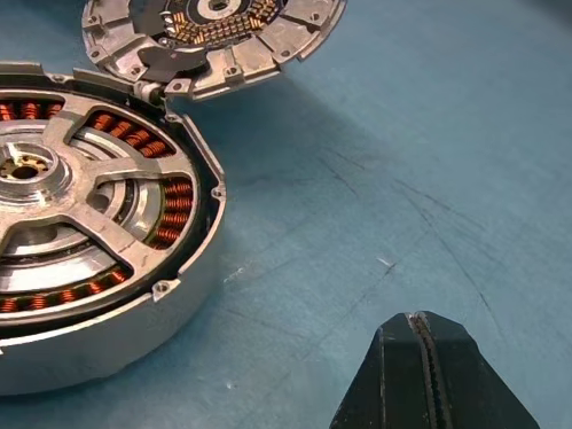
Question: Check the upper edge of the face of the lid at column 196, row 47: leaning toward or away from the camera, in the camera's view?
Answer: away

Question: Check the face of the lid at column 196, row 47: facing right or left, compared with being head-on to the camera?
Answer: left

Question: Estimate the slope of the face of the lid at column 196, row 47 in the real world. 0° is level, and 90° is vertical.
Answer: 19 deg

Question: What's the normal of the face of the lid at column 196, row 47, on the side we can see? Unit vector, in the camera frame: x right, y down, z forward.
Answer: (-0.15, -0.59, -0.79)

